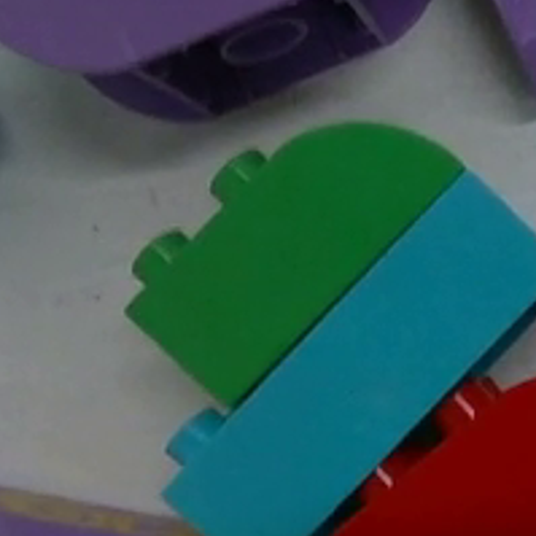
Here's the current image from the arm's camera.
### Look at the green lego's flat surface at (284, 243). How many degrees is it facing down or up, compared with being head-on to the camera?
5 deg up.

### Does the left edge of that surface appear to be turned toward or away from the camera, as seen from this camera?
Away.

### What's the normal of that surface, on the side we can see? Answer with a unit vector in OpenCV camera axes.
x=-0.31, y=-0.07, z=-0.95

